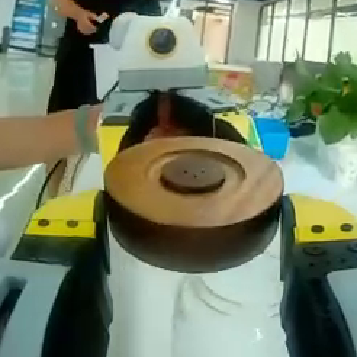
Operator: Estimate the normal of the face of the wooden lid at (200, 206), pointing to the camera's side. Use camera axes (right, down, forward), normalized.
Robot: x=-0.02, y=-0.79, z=-0.61
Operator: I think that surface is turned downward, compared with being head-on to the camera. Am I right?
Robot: nope
